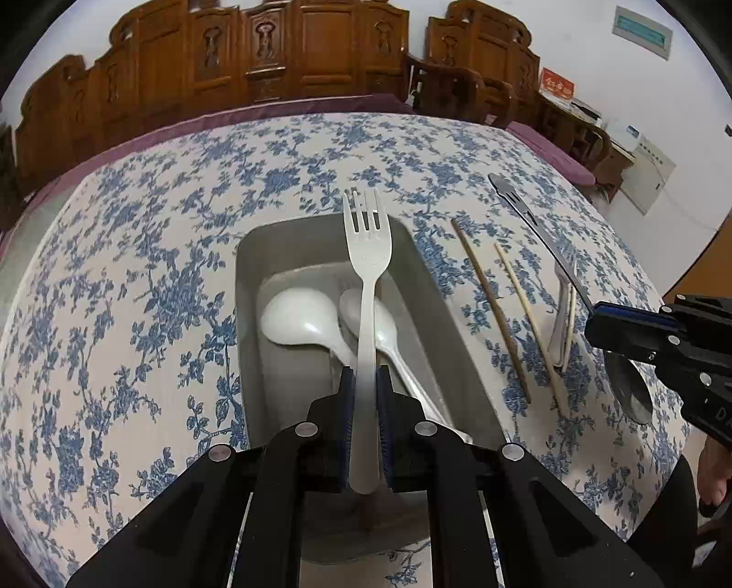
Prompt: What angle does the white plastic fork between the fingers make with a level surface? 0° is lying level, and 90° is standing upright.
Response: 13 degrees

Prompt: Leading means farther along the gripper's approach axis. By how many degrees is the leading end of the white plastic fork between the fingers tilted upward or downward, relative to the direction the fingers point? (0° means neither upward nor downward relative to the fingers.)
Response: 53 degrees up

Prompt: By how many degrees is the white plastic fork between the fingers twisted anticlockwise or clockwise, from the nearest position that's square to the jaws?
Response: 1 degree clockwise

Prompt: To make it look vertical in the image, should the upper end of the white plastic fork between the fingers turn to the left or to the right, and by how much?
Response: turn it 1 degree left

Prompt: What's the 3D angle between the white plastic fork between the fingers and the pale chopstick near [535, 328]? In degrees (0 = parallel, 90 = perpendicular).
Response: 14 degrees

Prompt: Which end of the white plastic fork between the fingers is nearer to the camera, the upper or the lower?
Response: lower

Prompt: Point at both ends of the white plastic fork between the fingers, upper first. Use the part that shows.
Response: [369, 188] and [364, 494]

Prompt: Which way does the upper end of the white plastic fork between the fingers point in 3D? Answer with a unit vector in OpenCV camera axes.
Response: x=0.02, y=-0.92, z=0.40

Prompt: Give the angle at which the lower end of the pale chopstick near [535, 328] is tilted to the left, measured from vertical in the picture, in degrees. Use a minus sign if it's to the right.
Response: -22

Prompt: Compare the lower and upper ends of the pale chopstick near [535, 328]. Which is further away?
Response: upper

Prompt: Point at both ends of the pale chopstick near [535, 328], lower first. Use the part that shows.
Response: [565, 418] and [495, 242]

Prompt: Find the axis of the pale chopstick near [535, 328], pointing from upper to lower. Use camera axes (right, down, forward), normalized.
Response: x=0.13, y=0.82, z=-0.56

